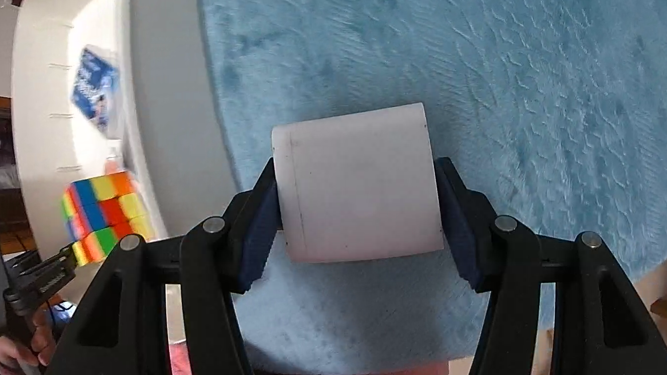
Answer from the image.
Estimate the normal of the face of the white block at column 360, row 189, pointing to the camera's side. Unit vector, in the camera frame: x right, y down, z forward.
(-0.20, -0.13, -0.97)
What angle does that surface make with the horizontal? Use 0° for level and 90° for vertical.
20 degrees
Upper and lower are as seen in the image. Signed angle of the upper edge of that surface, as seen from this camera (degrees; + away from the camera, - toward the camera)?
7
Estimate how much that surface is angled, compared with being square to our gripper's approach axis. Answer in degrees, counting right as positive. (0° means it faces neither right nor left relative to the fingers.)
-9
